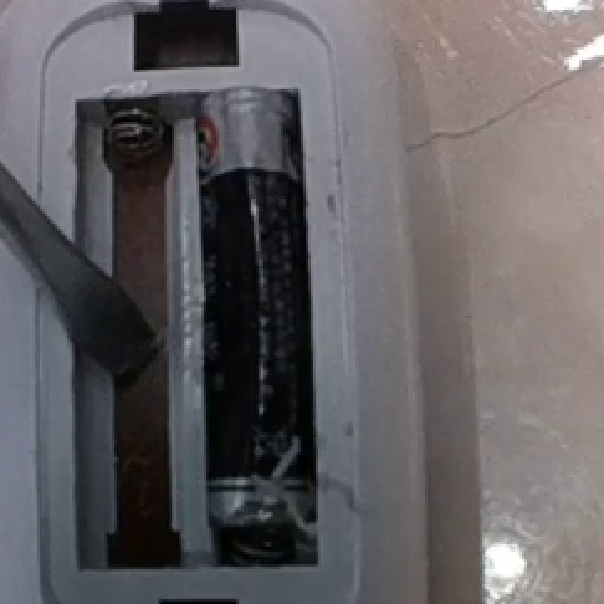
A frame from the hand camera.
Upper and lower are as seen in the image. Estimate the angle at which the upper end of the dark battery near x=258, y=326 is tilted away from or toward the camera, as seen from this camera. away from the camera by 13 degrees
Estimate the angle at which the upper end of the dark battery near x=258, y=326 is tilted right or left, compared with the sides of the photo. left by 3 degrees
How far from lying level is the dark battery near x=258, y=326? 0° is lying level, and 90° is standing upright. 1 degree
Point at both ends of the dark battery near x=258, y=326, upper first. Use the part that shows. x=243, y=88 and x=269, y=564
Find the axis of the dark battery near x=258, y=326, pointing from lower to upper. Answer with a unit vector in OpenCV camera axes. [-0.06, -0.97, 0.24]
